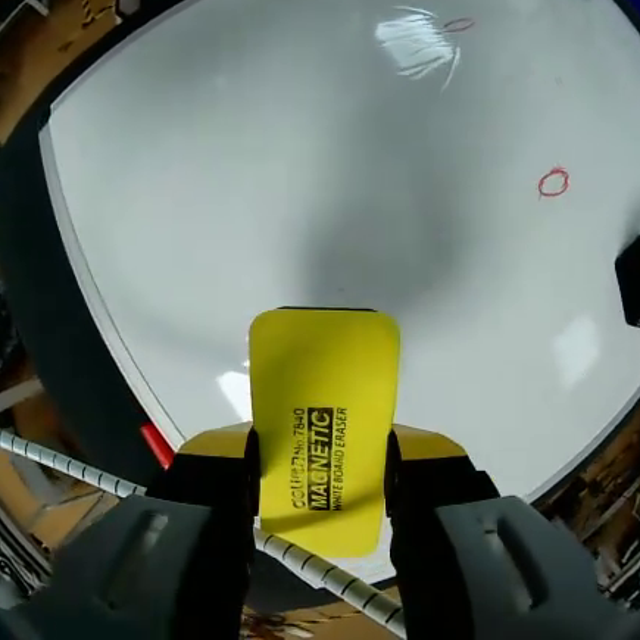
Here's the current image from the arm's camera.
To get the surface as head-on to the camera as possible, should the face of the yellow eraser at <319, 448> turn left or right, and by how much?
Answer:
0 degrees
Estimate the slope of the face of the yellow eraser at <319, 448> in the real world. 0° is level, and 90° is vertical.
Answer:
5 degrees
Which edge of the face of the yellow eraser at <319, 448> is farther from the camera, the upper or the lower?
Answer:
The lower edge
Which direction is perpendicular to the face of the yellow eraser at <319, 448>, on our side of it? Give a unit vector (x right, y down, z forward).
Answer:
[0.00, 0.08, -1.00]
